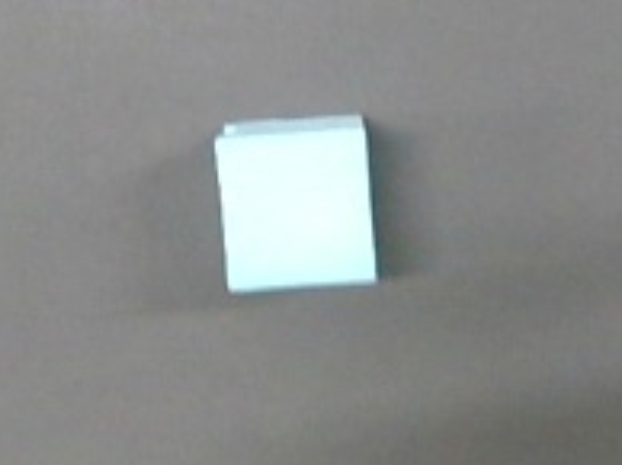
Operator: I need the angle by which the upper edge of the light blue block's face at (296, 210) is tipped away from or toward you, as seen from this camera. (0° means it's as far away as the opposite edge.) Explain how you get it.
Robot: Normal (right, down, forward): [0.00, 0.16, -0.99]
Result: 8° toward me
